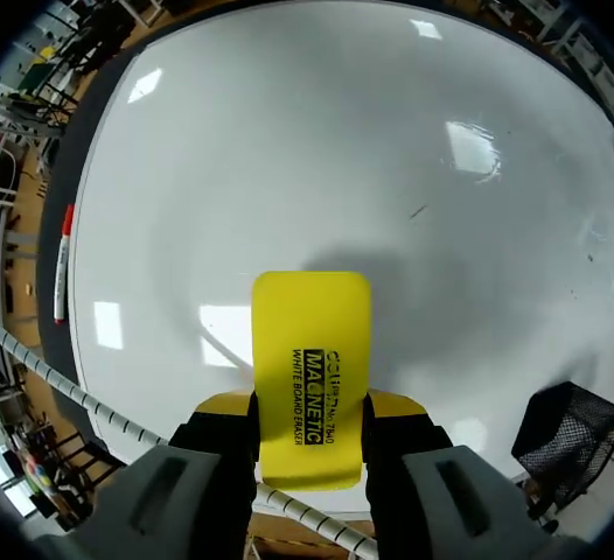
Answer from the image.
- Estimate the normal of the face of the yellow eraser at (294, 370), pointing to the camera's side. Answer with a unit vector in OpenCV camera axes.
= [0.01, -0.12, -0.99]
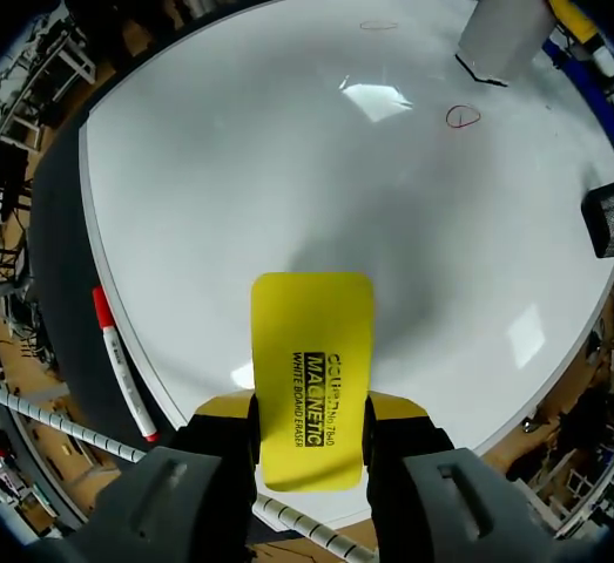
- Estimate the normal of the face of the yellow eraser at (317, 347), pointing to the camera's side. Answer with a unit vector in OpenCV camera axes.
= [0.01, 0.01, -1.00]
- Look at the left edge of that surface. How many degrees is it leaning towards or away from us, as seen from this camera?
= 3 degrees towards
